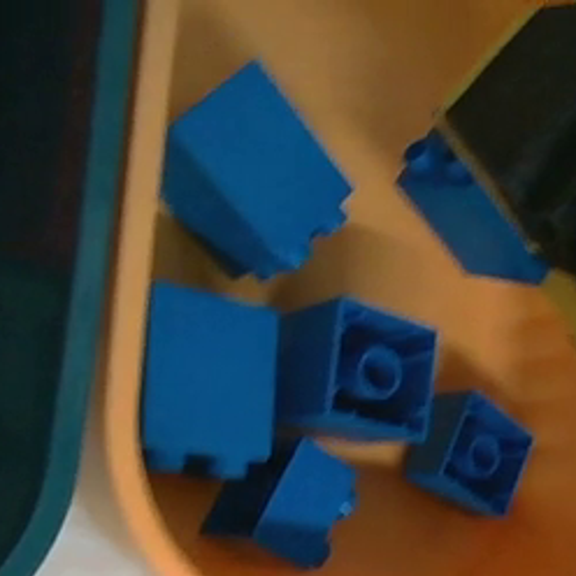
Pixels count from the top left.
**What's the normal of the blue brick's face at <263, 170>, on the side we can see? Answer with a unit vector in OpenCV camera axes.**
(0.45, -0.19, -0.87)

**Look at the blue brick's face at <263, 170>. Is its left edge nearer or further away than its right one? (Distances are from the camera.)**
Nearer.

